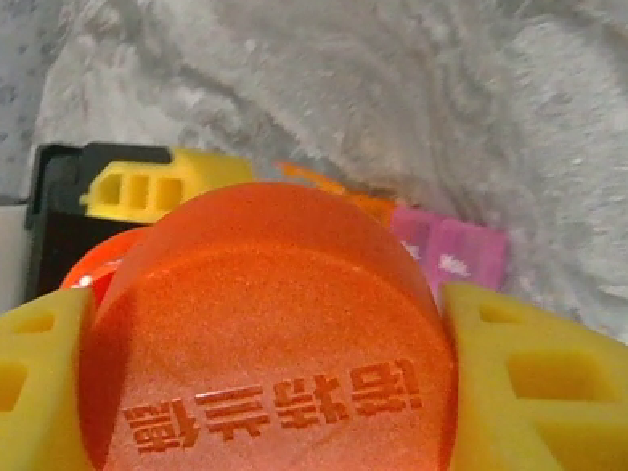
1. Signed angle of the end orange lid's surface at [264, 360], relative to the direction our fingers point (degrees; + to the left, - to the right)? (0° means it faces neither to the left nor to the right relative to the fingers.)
2
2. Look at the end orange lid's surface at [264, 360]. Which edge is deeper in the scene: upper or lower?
lower
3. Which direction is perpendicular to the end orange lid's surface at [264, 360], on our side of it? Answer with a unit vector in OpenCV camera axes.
(0.06, 0.41, -0.91)
